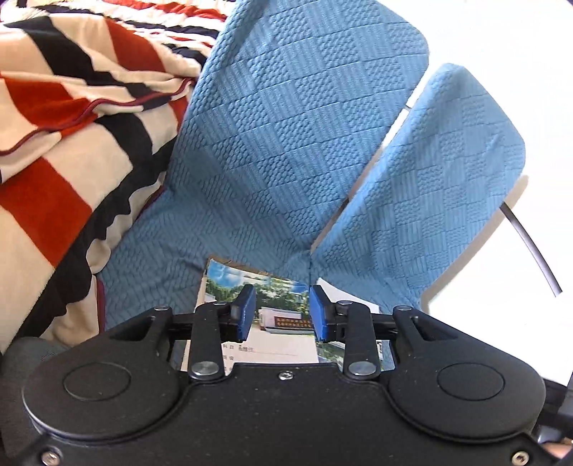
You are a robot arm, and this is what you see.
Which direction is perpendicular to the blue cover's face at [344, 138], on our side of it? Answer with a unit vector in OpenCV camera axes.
x=-0.06, y=0.54, z=-0.84
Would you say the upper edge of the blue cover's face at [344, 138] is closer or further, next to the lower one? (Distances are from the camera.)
closer
